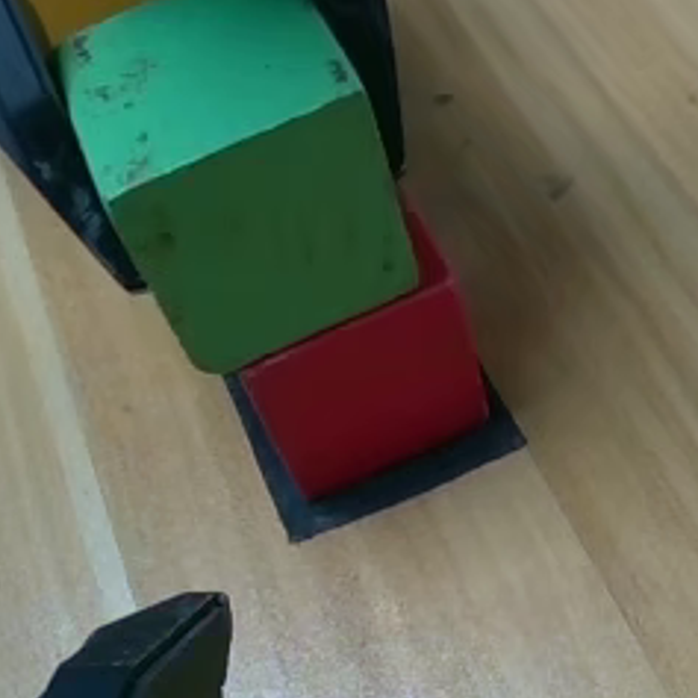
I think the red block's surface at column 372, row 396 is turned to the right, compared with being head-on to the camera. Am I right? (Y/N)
Y
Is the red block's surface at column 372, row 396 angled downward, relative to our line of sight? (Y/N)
Y
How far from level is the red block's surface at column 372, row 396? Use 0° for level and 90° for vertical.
88°
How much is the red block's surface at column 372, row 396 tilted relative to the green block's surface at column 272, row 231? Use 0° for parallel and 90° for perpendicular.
5°
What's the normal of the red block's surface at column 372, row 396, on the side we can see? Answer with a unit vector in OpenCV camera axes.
(0.32, 0.62, -0.71)
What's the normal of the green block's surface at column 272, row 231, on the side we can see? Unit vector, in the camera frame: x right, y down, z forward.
(0.26, 0.59, -0.76)
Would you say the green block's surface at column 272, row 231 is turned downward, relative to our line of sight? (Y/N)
Y
